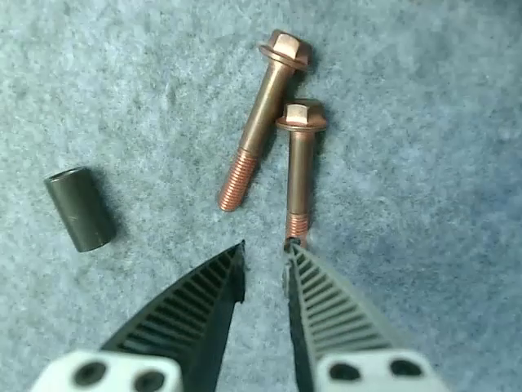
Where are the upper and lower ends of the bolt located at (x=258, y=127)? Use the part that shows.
(x=292, y=35) and (x=226, y=211)
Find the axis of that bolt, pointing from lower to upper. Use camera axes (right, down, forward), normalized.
[0.34, -0.82, -0.47]
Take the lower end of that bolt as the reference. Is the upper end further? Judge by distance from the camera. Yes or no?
No.
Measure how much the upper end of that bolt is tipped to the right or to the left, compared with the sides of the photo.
Right by 20 degrees.
